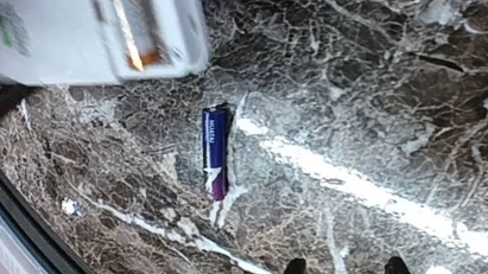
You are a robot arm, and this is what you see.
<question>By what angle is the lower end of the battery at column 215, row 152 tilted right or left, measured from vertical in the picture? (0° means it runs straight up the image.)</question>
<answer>0°</answer>
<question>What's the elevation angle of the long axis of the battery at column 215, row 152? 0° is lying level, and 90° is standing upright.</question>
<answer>2°</answer>
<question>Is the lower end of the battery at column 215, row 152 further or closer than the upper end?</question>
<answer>Further</answer>
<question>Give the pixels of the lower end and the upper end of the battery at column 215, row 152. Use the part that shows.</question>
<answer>column 216, row 199 and column 216, row 104</answer>
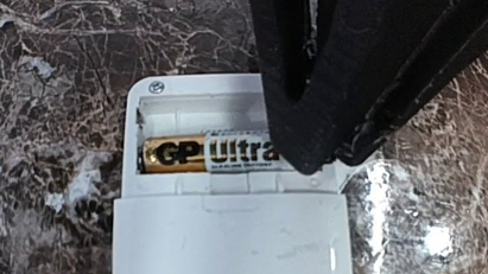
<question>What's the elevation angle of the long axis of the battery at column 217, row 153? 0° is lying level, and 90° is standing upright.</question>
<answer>3°</answer>
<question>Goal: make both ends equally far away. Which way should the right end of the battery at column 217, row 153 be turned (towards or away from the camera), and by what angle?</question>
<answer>Turn it away from the camera by 4°</answer>
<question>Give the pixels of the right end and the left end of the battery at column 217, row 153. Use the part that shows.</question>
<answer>column 292, row 151 and column 142, row 157</answer>
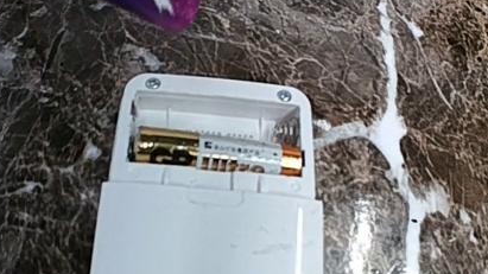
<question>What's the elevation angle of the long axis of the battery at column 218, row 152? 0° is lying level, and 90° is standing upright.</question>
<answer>1°</answer>
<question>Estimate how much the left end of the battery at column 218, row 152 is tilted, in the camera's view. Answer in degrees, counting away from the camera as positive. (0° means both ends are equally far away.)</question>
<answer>-2</answer>
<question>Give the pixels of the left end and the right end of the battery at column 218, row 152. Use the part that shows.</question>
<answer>column 132, row 143 and column 303, row 164</answer>
